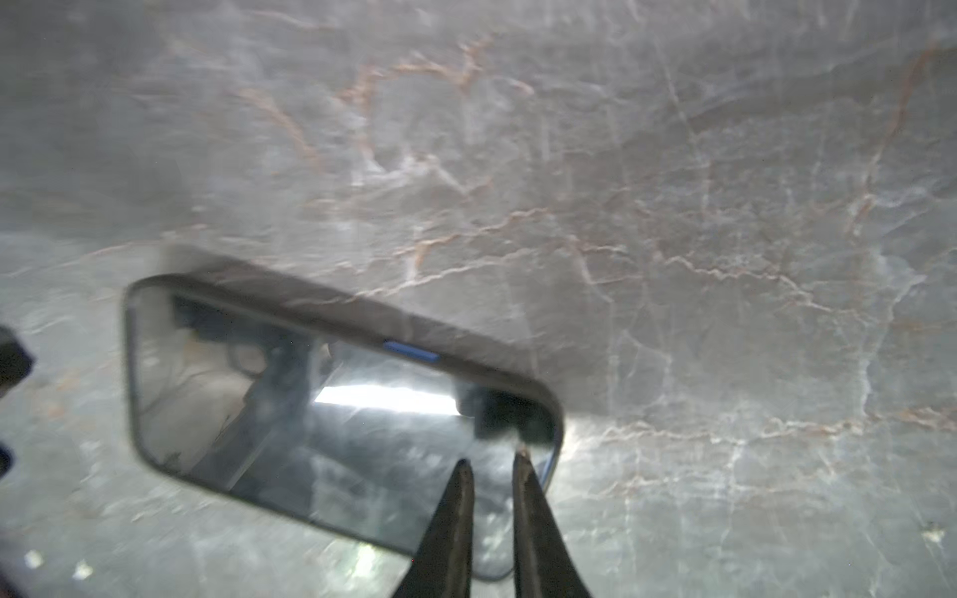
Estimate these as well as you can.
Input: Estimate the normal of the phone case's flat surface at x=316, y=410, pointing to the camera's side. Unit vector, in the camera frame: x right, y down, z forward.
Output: x=-0.18, y=0.24, z=-0.95
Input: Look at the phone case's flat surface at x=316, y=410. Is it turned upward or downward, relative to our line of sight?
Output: Downward.
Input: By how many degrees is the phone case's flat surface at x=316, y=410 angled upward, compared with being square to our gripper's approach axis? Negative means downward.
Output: 15
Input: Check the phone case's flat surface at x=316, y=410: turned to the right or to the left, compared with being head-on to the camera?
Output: To the left.
